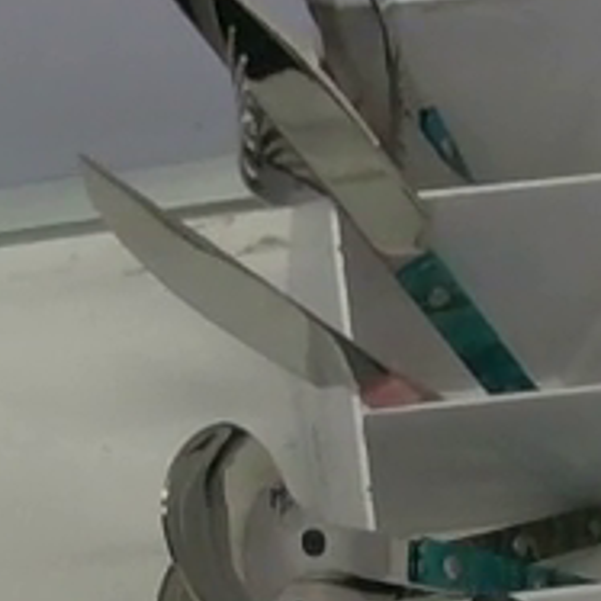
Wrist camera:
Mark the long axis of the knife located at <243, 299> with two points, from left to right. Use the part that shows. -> <68, 179> and <418, 420>
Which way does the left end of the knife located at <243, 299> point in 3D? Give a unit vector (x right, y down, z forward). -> x=-0.53, y=-0.39, z=-0.76
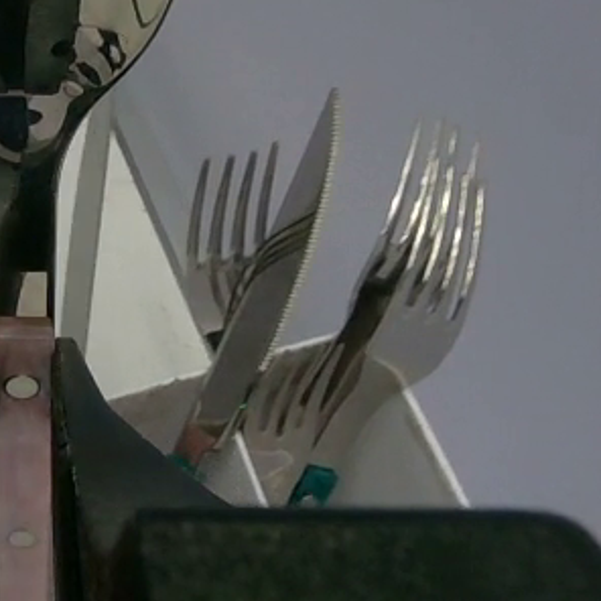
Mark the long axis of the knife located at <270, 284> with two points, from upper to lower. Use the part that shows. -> <348, 94> and <194, 469>
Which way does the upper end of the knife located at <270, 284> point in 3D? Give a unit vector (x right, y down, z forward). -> x=0.38, y=-0.92, z=-0.06
